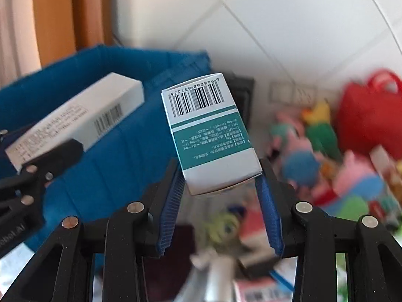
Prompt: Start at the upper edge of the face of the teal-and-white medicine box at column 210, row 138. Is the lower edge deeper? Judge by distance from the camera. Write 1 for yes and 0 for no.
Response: 0

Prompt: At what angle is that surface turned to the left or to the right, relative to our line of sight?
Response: to the left by 4°

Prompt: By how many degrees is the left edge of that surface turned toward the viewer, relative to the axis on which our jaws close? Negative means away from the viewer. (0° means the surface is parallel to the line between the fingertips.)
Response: -1

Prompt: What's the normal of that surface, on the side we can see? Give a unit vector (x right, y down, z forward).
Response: [-0.10, -0.24, -0.96]

